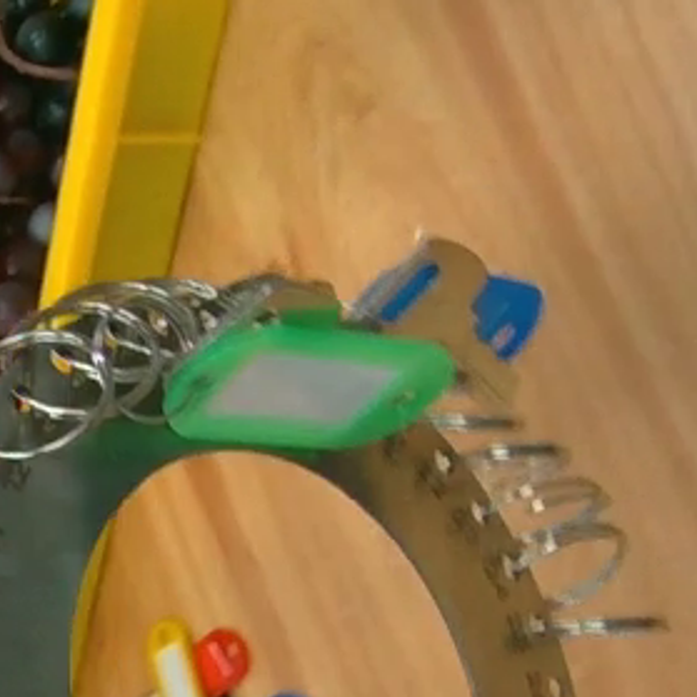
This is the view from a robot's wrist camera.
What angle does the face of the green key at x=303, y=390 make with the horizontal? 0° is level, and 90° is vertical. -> 66 degrees
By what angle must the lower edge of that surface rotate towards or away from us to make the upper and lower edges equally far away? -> turn it towards us by 37 degrees
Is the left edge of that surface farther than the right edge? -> no
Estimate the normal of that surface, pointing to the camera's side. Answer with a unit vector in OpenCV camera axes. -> (0.34, 0.55, -0.76)
